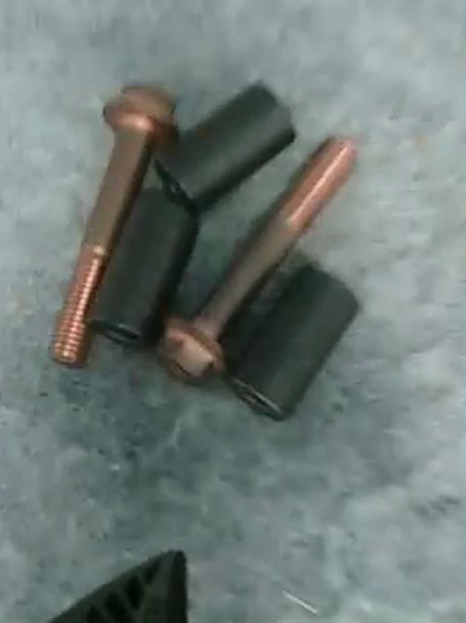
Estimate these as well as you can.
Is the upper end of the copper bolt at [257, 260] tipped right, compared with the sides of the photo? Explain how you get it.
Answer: Ends: upper [349, 139]; lower [171, 373]
Result: yes
